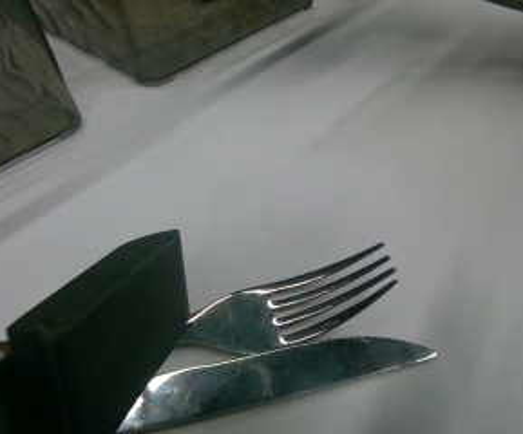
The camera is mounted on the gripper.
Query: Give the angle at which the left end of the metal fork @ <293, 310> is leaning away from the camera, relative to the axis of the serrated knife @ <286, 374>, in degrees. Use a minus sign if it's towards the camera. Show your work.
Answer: Ends: left <178, 343>; right <398, 279>
Axis, right to left (right, down, forward): (-0.96, 0.20, -0.18)
Other ends: left <118, 410>; right <432, 342>
Other axis, right to left: (-0.99, 0.11, -0.08)
Result: -4
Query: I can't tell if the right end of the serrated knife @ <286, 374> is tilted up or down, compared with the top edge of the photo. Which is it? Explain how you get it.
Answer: Ends: right <432, 342>; left <118, 410>
Result: up
